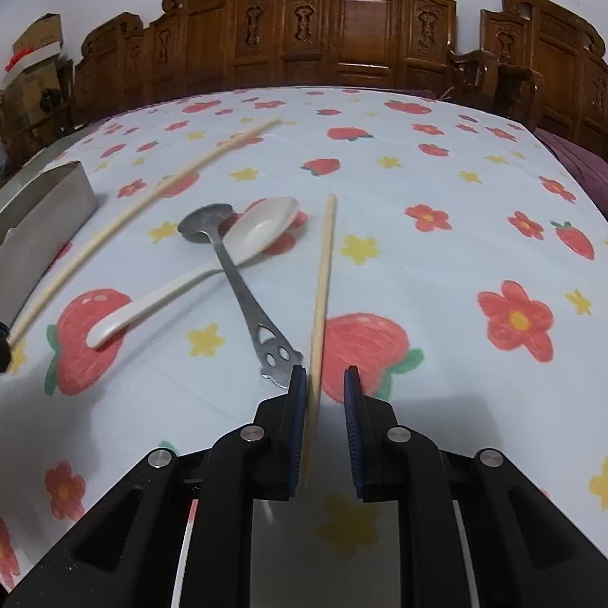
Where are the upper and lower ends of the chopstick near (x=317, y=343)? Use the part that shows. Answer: (x=332, y=194) and (x=304, y=490)
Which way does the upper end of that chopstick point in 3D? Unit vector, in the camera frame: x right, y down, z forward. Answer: x=0.11, y=-0.79, z=0.60
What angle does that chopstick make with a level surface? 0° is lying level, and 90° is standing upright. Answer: 0 degrees
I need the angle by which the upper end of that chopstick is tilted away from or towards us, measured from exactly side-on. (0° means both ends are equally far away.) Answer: Away by 40 degrees
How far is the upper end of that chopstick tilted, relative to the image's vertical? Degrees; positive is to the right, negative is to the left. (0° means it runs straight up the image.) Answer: 5
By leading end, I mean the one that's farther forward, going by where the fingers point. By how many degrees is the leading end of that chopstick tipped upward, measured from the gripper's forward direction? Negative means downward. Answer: 37
